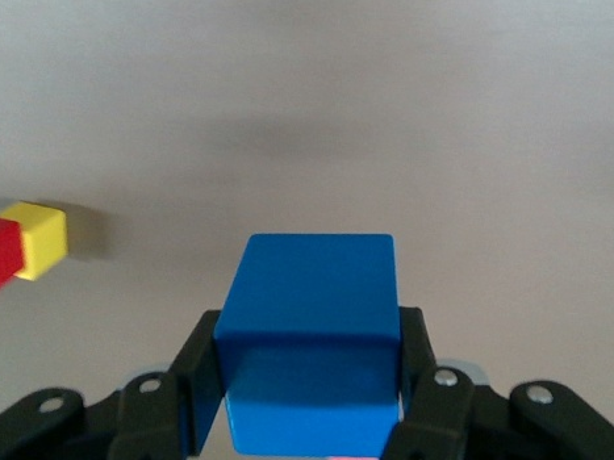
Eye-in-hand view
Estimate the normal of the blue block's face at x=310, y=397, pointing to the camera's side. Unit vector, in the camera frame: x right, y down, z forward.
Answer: [-0.16, 0.51, -0.84]
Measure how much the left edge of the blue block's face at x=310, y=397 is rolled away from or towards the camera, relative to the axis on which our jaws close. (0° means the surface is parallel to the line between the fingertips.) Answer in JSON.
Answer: {"direction": "away", "degrees": 6}
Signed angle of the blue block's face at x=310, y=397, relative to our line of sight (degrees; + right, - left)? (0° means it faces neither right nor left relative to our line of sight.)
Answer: -12
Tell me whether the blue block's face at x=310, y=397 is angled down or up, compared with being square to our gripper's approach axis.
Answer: down
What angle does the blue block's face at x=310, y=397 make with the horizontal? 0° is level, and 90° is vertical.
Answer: 5°
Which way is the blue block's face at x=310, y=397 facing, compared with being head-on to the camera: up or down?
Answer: down
